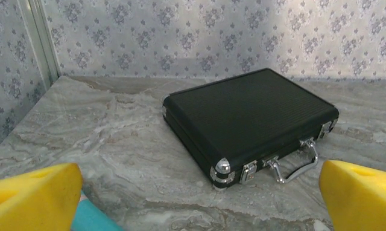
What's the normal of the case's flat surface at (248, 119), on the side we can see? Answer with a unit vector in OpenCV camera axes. (0.05, -0.77, -0.63)
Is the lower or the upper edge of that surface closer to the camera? The lower edge.
